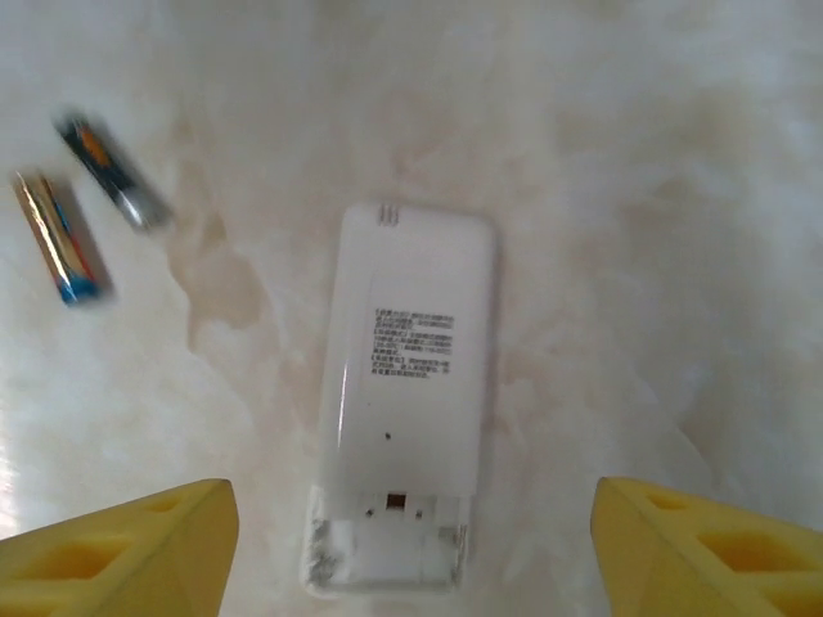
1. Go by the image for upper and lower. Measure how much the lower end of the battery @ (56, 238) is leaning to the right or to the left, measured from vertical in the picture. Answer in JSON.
{"direction": "right", "degrees": 26}
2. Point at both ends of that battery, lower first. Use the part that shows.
(85, 300) and (23, 171)
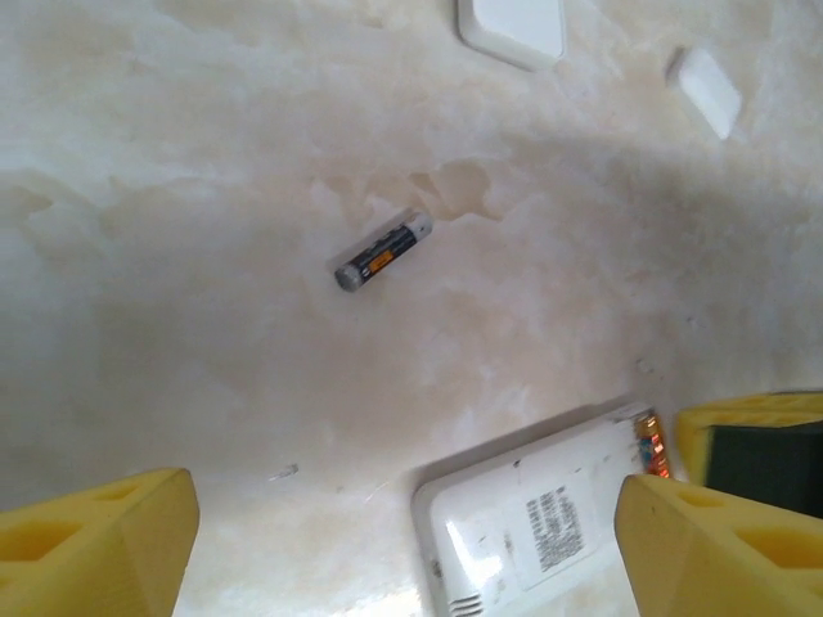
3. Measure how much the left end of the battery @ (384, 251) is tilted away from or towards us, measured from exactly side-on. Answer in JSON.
{"direction": "towards", "degrees": 32}
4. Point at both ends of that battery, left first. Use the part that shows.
(339, 285) and (430, 216)
